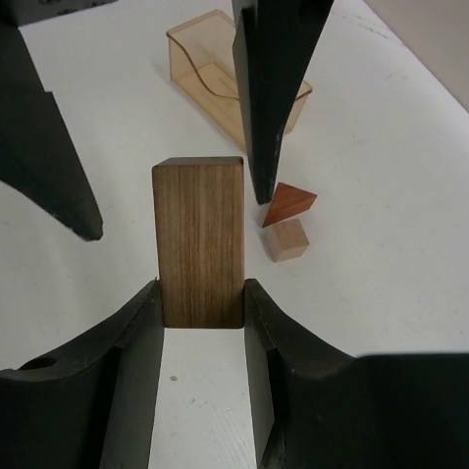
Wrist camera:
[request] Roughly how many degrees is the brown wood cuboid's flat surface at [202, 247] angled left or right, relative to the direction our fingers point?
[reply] 2 degrees left
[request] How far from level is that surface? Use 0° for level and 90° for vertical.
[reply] 43 degrees
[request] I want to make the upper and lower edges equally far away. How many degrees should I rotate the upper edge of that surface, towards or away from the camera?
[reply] Turn it 18 degrees away from the camera
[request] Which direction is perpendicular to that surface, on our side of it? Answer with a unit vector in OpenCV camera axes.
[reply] x=0.00, y=0.27, z=-0.96
